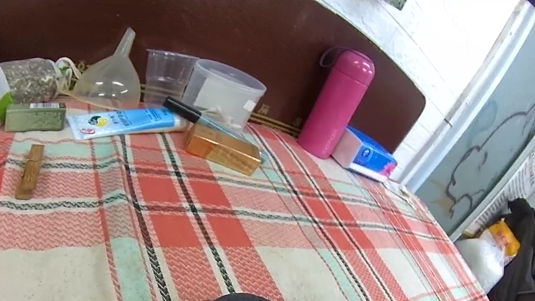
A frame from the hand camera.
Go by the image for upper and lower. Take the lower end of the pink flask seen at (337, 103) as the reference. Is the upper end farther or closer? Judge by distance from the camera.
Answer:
Closer.
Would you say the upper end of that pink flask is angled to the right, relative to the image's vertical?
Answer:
Yes.
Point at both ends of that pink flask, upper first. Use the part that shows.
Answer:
(360, 53) and (312, 154)
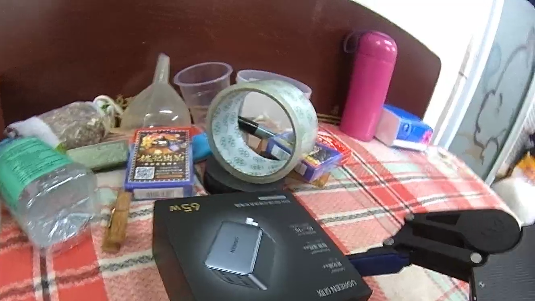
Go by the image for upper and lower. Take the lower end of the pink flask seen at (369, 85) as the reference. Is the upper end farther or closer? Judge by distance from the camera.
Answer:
Closer.
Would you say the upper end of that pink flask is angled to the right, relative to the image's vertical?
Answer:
Yes.
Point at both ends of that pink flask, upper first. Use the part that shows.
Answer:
(379, 32) and (356, 138)
